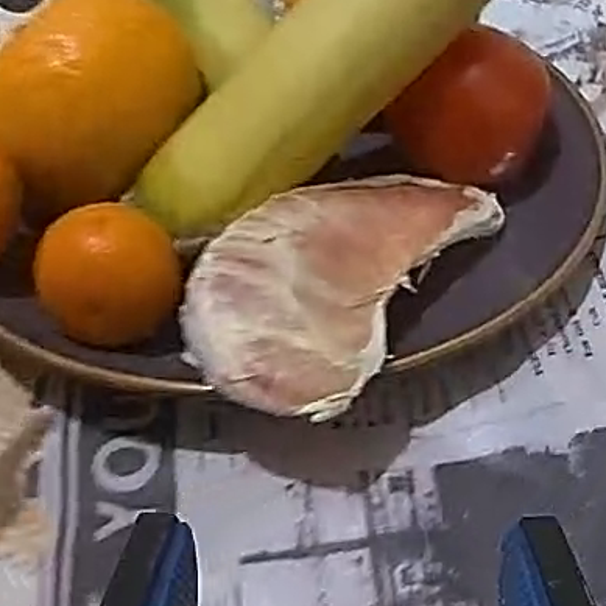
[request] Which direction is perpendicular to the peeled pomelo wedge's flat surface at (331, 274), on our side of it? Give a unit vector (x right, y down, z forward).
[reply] x=0.25, y=-0.72, z=-0.64
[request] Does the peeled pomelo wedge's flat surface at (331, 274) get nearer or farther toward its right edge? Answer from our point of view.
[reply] farther
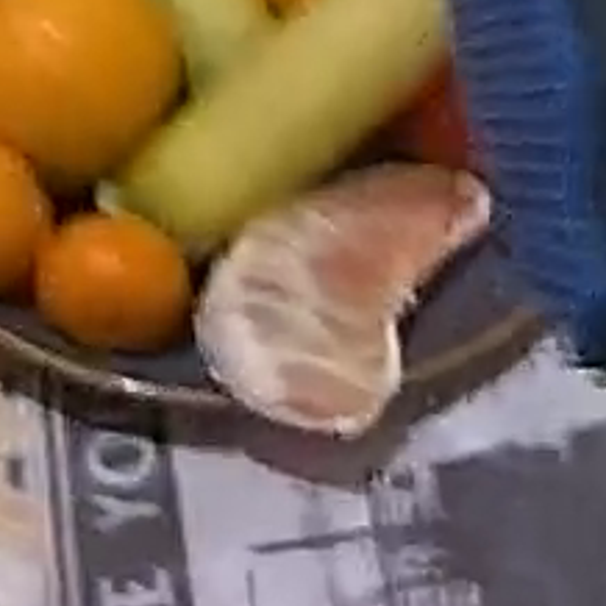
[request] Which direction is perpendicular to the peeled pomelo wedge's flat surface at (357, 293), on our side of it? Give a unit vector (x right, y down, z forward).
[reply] x=0.38, y=-0.62, z=-0.68
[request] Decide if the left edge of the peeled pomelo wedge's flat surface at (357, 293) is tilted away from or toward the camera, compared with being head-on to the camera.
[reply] toward the camera
